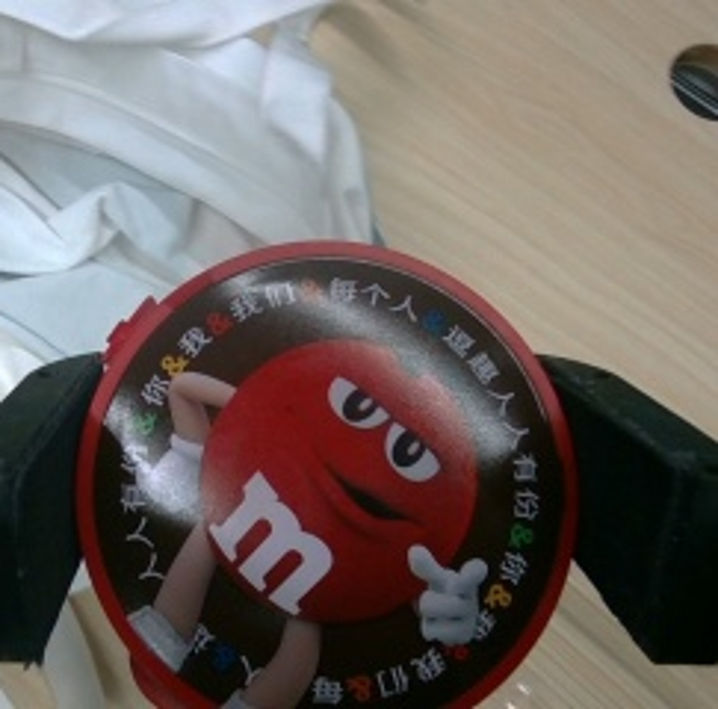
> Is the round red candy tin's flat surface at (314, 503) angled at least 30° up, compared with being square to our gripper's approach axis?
No.
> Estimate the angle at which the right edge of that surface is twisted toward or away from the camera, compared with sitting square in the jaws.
Away from the camera by 1°.
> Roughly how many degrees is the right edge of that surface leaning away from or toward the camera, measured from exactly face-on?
Away from the camera by 6°.
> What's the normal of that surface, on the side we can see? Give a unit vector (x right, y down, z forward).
(0.17, -0.04, -0.98)
